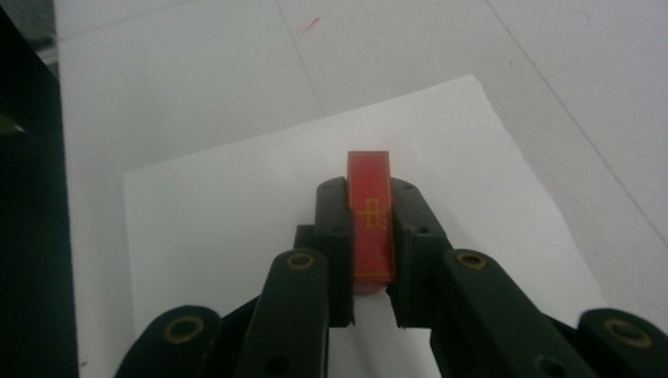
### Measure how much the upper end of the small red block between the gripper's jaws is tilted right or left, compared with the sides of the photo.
4° left

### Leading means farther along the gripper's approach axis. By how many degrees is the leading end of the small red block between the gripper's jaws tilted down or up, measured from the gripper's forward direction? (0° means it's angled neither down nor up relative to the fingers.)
47° up

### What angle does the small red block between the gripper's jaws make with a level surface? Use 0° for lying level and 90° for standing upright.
4°

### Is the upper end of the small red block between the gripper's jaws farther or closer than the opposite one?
farther

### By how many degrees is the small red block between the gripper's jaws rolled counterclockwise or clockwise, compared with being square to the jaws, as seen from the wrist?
1° counterclockwise

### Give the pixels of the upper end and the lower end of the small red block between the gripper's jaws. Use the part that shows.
[366, 151] and [375, 293]

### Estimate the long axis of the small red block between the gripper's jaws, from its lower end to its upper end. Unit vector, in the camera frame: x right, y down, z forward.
[-0.01, -0.91, 0.42]

